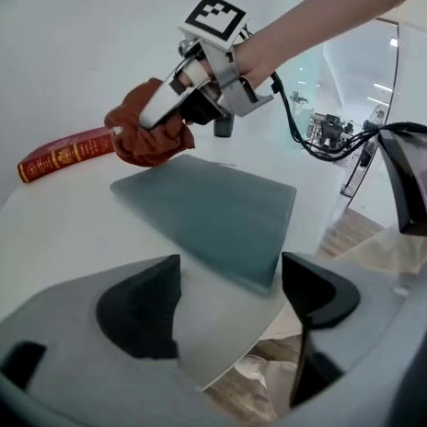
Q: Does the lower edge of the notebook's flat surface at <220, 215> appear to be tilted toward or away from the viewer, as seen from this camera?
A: toward
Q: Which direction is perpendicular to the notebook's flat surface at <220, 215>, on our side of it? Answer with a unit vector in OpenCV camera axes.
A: (0.03, -0.69, -0.72)
